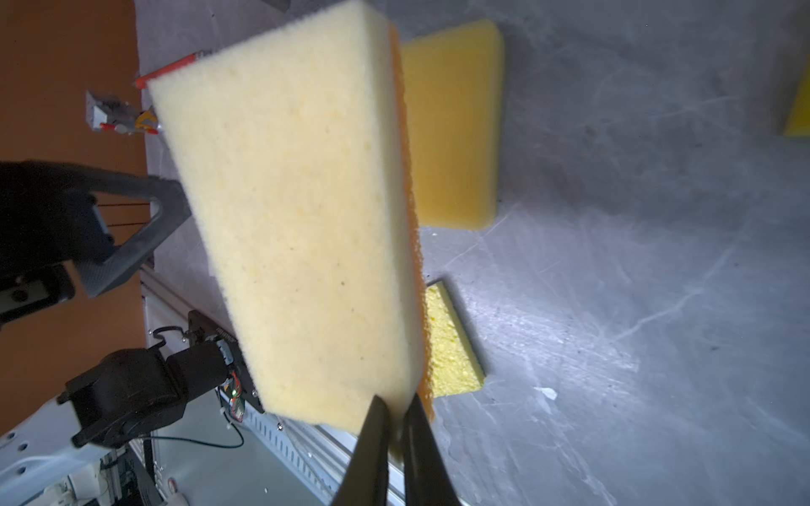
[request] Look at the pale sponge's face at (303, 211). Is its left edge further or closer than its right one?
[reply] further
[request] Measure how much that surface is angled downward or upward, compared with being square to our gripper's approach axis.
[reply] upward by 4 degrees
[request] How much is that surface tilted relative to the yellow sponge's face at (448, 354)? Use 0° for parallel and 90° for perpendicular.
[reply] 16 degrees
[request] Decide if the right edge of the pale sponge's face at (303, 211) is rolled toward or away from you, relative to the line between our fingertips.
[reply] toward me
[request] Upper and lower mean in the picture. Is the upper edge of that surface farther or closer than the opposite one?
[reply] closer
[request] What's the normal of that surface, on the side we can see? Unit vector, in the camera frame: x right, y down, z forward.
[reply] x=-0.33, y=0.38, z=-0.87
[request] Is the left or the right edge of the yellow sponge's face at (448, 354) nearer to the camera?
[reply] the right edge
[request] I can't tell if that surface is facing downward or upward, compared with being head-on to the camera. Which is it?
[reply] downward
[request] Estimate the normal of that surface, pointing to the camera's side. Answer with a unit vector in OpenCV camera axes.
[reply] x=-0.49, y=0.15, z=-0.86
